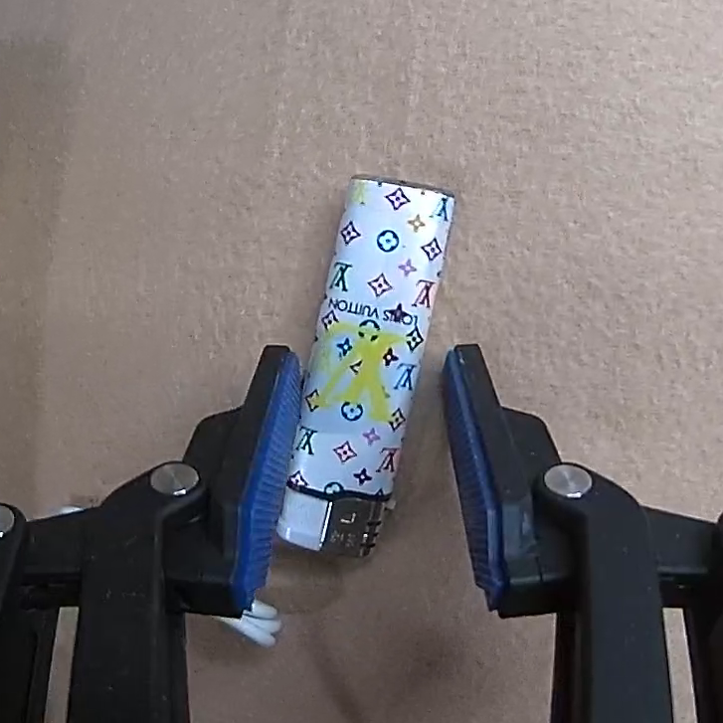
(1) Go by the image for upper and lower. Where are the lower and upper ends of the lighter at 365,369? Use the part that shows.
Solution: 318,553 and 411,182
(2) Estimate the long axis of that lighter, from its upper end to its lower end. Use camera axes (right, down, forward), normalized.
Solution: [-0.24, 0.97, 0.02]
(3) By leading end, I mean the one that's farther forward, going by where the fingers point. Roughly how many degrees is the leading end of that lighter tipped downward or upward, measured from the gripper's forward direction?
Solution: 62 degrees up.
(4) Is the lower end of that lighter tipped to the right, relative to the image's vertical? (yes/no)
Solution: No.
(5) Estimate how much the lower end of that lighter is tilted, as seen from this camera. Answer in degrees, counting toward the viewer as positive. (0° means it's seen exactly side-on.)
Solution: -2
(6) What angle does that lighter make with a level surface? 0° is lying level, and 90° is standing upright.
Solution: 7 degrees.
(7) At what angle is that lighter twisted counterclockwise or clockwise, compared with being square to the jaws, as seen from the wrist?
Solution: 16 degrees CW.
